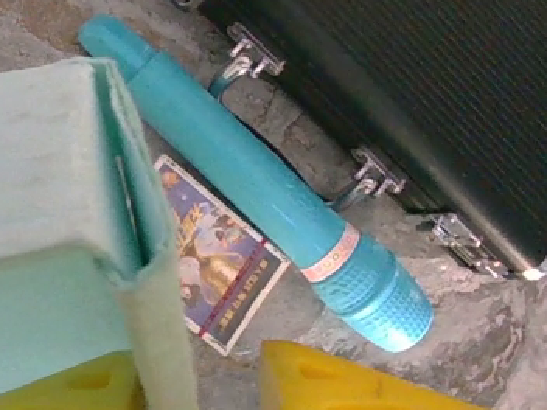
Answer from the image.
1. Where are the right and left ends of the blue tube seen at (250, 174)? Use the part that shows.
(419, 340) and (91, 18)
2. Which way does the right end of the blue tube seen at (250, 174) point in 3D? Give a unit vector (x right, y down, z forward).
[0.69, 0.68, 0.23]
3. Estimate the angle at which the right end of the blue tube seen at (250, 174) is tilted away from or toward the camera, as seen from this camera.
11° away.
